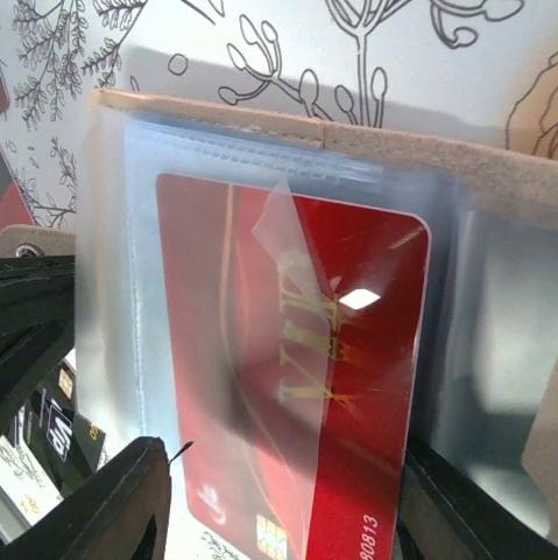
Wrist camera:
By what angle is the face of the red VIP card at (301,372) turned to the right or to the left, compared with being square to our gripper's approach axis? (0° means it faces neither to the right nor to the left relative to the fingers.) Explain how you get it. Normal (right, down, forward): [-0.61, 0.23, -0.75]
Fingers: [0.02, -0.42, 0.91]
Result: 37° to the left
